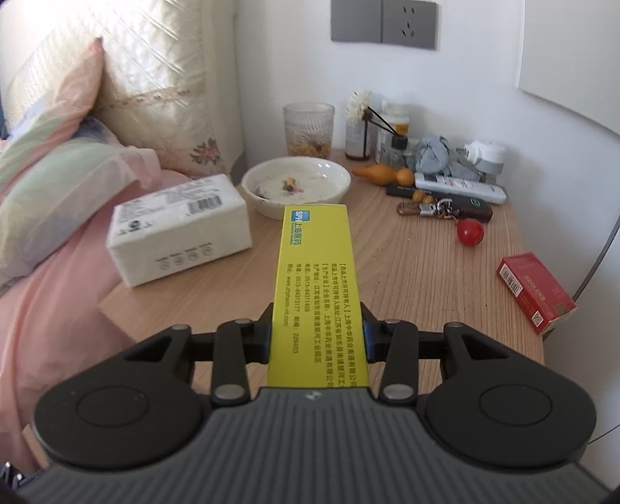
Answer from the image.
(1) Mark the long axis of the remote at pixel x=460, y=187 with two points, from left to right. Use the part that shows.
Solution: x=414, y=180 and x=506, y=196
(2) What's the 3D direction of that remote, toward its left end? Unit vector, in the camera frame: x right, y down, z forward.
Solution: x=-0.98, y=-0.14, z=0.17
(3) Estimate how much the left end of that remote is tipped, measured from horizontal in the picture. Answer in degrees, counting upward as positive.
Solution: 10
